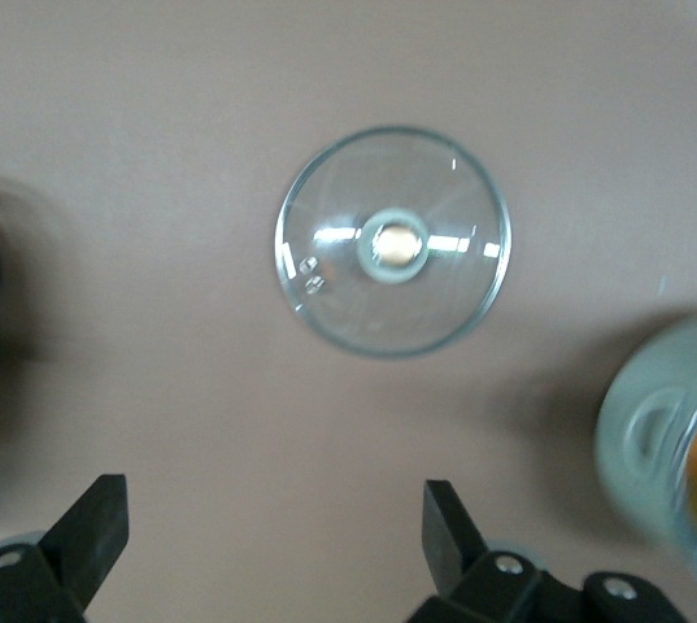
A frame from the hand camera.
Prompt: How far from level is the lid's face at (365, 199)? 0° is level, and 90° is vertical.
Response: 0°

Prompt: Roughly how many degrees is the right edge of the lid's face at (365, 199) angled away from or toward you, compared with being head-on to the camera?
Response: 3° away

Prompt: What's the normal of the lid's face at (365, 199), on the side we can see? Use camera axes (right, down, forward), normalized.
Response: (0.02, 0.11, -0.99)

